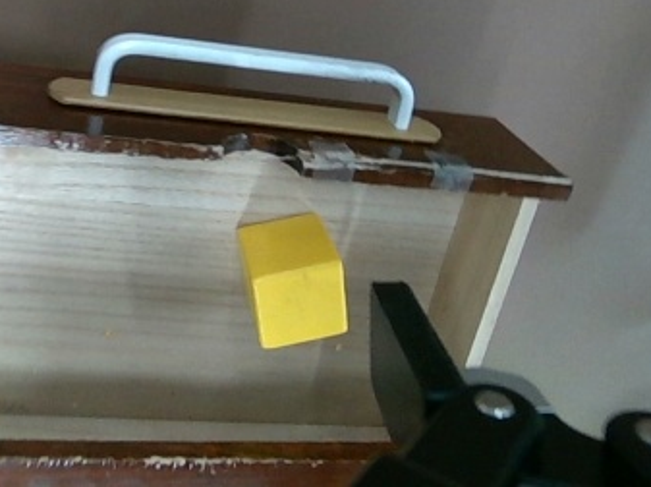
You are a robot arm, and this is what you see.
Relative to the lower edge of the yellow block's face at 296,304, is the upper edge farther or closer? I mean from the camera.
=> Closer
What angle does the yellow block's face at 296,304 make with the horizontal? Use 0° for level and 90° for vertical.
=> 7 degrees
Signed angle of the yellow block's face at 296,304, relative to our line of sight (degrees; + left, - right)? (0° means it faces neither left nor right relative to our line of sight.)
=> -16
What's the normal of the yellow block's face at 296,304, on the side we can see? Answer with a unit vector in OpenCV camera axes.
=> x=0.26, y=0.53, z=-0.81
